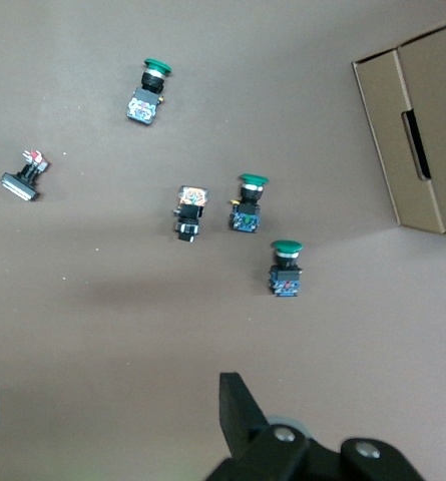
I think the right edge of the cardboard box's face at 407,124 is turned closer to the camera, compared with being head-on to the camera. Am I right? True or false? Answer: True.
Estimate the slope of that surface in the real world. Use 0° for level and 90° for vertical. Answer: 89°.
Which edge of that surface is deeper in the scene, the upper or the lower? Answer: Lower.
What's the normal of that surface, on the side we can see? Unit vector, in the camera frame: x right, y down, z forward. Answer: [-0.91, 0.39, -0.14]
